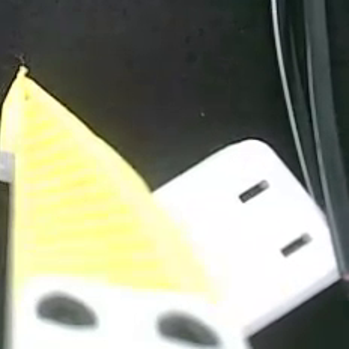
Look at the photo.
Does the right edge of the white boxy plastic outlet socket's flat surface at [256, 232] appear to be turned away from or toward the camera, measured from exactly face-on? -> Away from the camera
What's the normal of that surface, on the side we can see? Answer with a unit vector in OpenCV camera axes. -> x=0.24, y=-0.14, z=-0.96
